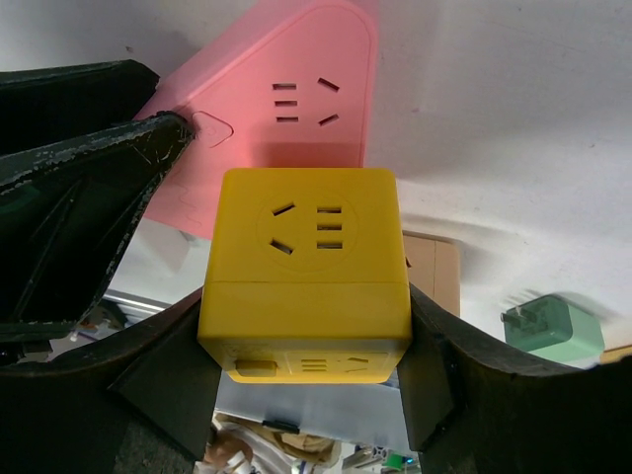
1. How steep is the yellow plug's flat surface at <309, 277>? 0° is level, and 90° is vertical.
86°
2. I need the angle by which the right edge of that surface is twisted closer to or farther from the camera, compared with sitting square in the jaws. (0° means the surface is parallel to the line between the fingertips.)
farther by 1°
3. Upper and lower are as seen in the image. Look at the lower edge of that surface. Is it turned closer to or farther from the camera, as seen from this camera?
closer
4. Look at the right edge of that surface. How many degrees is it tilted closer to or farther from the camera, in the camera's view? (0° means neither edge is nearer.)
closer by 1°
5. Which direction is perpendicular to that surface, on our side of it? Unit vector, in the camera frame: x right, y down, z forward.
x=-0.01, y=-0.52, z=-0.86
